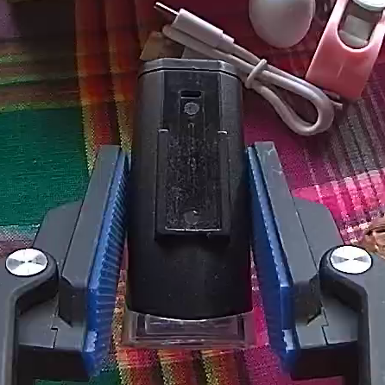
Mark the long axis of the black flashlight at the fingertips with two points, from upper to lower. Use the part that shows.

(195,59) and (185,349)

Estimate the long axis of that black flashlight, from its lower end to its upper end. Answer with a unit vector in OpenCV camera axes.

x=0.03, y=-0.95, z=0.31

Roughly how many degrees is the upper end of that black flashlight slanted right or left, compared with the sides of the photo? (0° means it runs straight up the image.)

2° right

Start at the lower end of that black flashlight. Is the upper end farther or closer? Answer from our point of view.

Farther

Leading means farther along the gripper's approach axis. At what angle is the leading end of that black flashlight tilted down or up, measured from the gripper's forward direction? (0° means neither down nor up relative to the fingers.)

39° up

